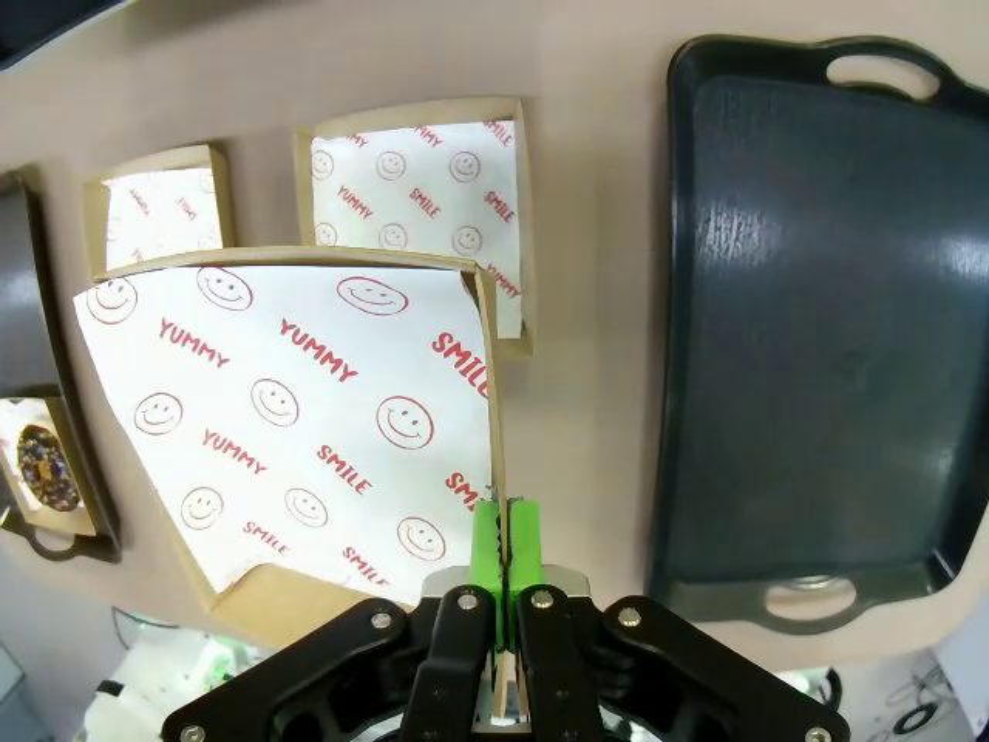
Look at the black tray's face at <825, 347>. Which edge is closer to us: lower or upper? upper
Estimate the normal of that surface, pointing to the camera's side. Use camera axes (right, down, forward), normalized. (-0.12, 0.34, -0.93)
